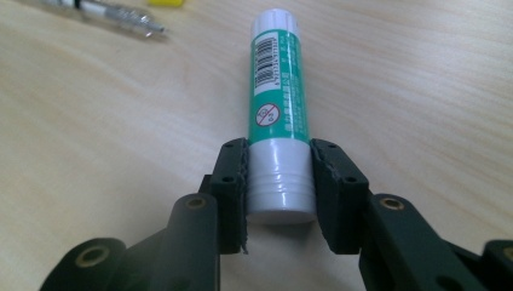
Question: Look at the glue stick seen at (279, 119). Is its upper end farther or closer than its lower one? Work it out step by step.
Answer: Ends: upper (277, 8); lower (280, 223)
Axis, lower to upper (right, down, forward): (0.03, -0.91, 0.42)
Result: Farther.

